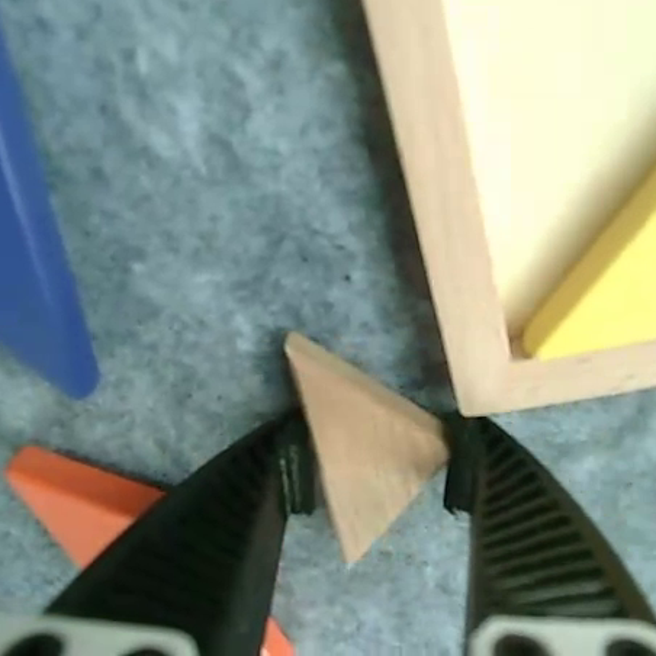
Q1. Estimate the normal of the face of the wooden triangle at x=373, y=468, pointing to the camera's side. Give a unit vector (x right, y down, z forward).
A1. (-0.07, 0.46, -0.88)

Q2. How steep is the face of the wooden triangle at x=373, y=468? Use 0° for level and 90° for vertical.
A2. 2°

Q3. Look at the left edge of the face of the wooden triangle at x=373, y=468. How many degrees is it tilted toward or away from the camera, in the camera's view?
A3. Away from the camera by 1°

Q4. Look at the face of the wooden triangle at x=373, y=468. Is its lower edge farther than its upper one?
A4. Yes

